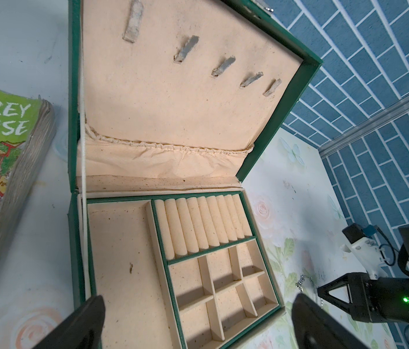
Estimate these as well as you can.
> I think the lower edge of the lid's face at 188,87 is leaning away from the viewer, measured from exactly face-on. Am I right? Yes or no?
Yes.
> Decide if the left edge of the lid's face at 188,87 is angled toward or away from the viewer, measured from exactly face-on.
Toward.
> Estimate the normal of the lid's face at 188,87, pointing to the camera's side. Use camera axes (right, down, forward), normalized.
[0.45, 0.68, -0.59]
